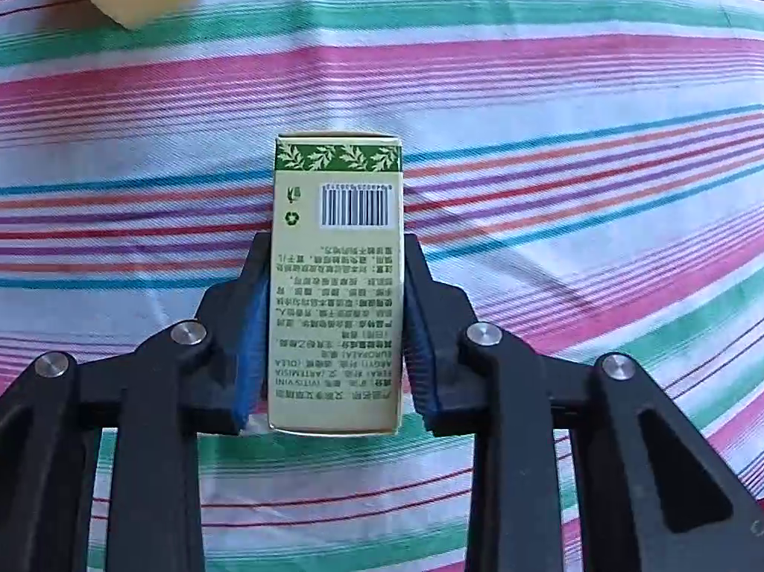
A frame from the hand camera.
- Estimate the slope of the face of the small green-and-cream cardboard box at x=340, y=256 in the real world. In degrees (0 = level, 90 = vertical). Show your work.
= Normal (right, down, forward): (0.10, 0.01, -1.00)
Up: (0.19, 0.04, -0.98)
Result: 6°.
